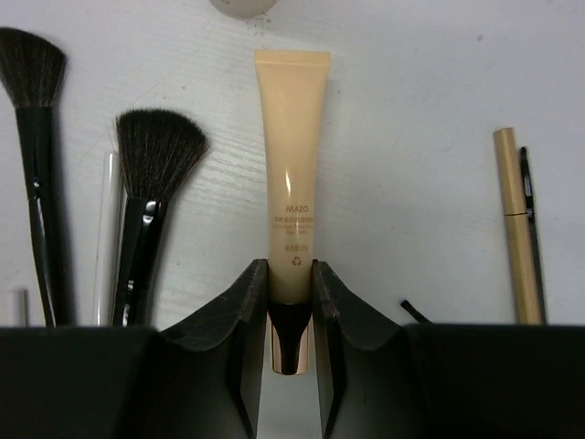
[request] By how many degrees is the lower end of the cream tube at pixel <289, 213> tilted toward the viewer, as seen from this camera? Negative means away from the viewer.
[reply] 1
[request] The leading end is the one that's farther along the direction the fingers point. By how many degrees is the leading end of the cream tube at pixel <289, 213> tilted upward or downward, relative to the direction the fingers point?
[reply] Up by 41 degrees.
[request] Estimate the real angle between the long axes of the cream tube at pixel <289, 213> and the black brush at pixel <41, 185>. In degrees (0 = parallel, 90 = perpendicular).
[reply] 6 degrees.
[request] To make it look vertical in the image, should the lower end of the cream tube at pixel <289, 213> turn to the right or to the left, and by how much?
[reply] Turn it right by 1 degree.
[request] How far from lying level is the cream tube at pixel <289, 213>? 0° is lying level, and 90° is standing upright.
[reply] 2 degrees.
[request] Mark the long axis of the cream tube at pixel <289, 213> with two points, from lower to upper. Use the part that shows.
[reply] <288, 374> and <291, 50>
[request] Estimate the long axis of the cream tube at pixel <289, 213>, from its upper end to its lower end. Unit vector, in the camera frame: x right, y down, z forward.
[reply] x=-0.01, y=1.00, z=-0.01
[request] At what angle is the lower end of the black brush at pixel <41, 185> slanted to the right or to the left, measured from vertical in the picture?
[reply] Right by 6 degrees.
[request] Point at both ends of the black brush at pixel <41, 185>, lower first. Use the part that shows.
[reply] <57, 326> and <24, 30>
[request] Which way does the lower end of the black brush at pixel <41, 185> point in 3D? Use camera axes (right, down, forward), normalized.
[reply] x=0.09, y=1.00, z=0.03
